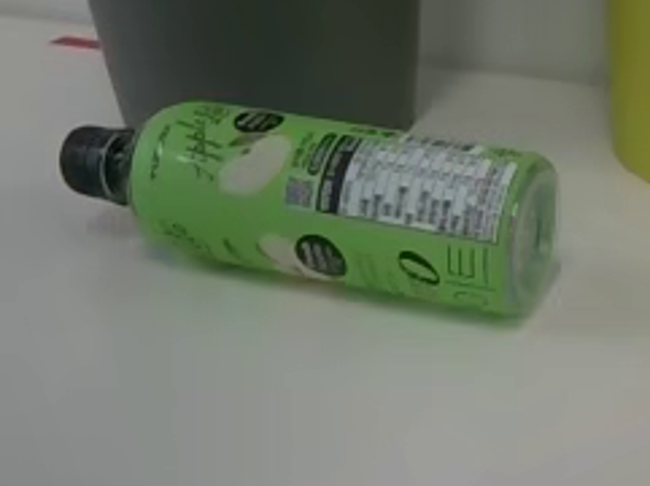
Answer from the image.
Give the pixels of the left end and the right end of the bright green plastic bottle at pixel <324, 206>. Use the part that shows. <61, 159> and <555, 248>
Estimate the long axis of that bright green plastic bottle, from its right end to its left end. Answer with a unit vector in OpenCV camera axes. [-0.87, -0.15, 0.47]
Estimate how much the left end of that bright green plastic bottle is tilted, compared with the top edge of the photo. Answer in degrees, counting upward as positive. 10
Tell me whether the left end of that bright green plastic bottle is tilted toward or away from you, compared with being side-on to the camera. Away from me.
